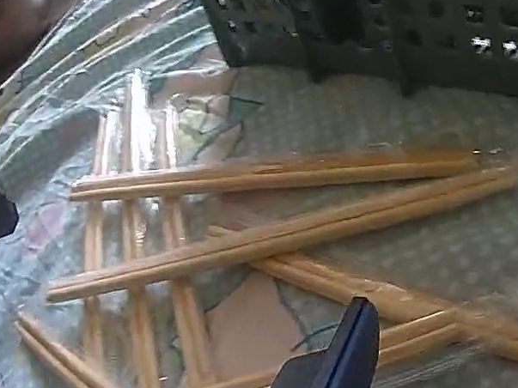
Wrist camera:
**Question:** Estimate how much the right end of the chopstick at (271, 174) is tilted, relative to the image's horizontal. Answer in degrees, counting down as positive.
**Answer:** -4

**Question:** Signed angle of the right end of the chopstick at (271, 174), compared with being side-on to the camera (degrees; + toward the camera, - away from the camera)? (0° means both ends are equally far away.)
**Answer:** 32

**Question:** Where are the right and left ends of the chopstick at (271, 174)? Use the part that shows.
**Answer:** (477, 160) and (69, 191)

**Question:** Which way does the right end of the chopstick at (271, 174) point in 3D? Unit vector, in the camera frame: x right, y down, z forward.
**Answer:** [0.88, -0.05, -0.47]

